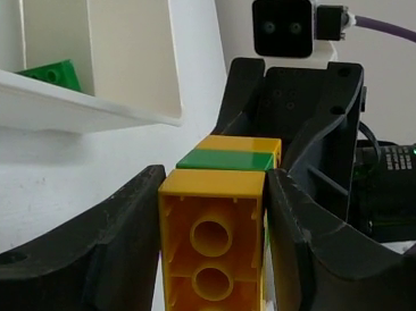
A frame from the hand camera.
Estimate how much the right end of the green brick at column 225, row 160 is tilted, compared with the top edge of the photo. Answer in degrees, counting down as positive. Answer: 2
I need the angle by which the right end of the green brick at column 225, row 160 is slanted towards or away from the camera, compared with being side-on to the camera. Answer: Towards the camera by 9°
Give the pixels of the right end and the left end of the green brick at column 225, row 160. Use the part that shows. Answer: column 273, row 162 and column 176, row 158
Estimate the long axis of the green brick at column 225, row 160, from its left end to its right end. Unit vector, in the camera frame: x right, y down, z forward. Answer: [0.98, 0.03, -0.19]
